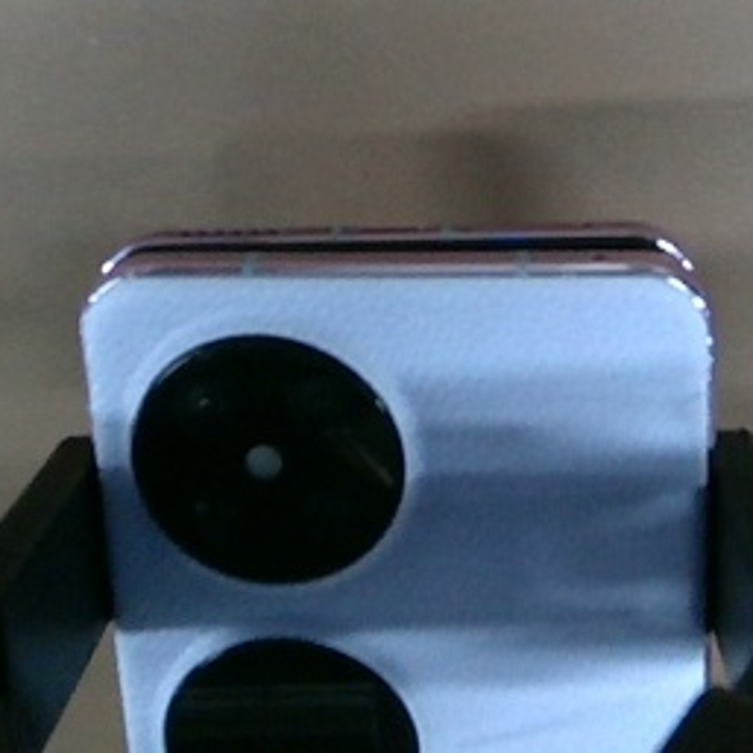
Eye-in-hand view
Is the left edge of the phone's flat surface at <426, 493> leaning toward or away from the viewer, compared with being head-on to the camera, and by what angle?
0 deg
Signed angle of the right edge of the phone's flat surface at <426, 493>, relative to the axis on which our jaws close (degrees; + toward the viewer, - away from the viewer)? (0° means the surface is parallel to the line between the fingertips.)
-2
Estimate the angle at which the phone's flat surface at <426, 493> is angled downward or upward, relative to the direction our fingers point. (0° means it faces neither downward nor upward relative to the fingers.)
2 deg downward
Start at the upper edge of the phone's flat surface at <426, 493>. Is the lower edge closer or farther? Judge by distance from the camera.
Farther
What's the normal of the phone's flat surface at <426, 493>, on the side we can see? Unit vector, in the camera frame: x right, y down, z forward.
[-0.04, 0.41, -0.91]
